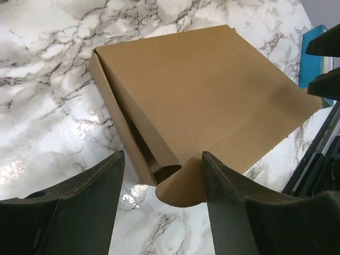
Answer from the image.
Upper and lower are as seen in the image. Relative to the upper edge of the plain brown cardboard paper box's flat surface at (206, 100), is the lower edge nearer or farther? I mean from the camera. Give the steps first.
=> Normal (right, down, forward): [0.25, -0.54, -0.81]
Result: nearer
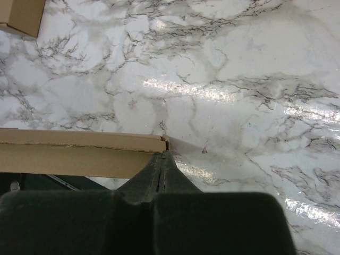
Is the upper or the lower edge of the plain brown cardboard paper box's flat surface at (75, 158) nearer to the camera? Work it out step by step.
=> Normal (right, down, forward): [-0.03, 0.10, -0.99]
Result: upper
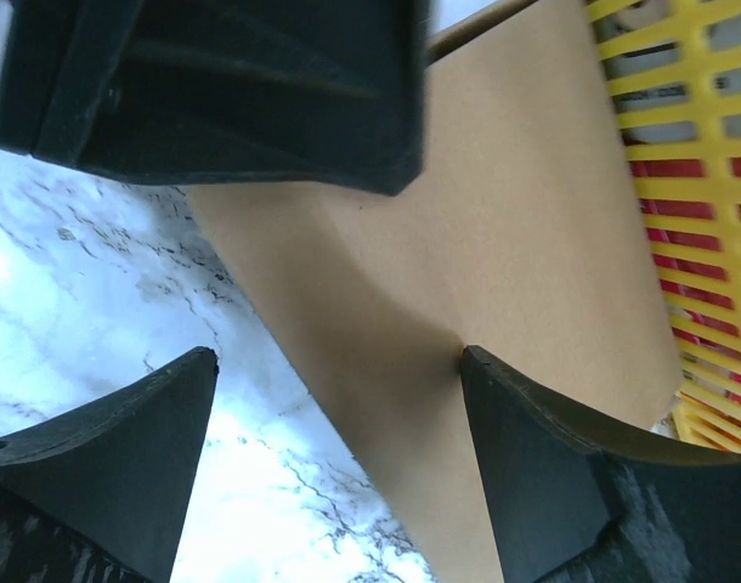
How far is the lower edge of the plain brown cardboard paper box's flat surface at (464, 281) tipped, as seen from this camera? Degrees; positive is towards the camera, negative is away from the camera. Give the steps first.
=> Normal (right, down, forward): [0.52, 0.09, -0.85]
Result: -6
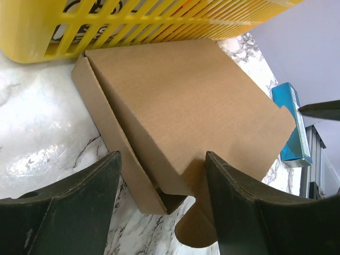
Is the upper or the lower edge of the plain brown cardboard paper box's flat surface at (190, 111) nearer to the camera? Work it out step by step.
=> Normal (right, down, forward): [0.46, -0.51, -0.73]
Result: lower
